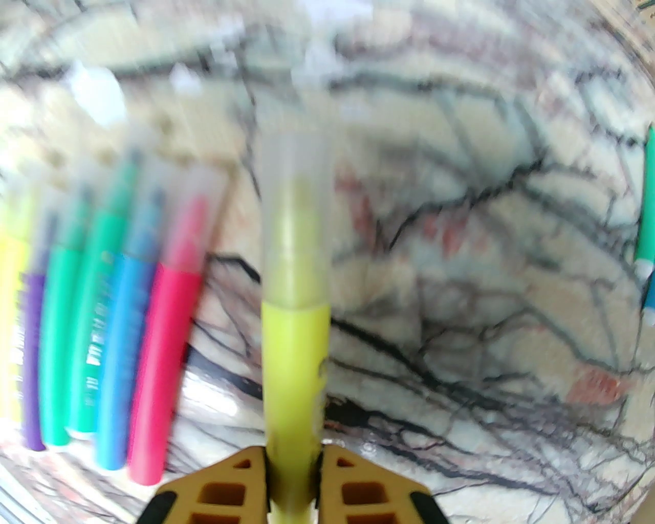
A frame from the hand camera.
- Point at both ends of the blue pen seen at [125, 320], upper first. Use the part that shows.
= [163, 169] and [111, 471]
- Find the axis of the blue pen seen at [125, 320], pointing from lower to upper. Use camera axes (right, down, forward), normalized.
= x=0.24, y=-0.97, z=0.07
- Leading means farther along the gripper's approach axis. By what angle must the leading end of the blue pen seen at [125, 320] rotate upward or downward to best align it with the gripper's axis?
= turn it 60° down
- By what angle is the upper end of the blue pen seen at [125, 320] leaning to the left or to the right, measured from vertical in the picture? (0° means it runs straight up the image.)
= 10° right
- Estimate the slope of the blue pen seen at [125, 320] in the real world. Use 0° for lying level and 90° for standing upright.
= 3°
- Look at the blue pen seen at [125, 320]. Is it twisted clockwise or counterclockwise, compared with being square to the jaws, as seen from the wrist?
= CW
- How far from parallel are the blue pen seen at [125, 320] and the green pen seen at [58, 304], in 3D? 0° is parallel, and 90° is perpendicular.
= 1°
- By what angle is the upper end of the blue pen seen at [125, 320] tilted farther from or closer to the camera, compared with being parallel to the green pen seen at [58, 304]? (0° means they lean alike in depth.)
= 1° closer
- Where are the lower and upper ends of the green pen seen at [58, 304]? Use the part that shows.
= [54, 447] and [91, 162]
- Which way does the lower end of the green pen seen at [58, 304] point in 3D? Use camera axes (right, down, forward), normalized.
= x=-0.22, y=0.97, z=-0.08
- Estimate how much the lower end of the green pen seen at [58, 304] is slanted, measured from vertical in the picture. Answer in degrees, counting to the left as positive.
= 7
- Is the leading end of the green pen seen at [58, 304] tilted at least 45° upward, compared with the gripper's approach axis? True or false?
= true
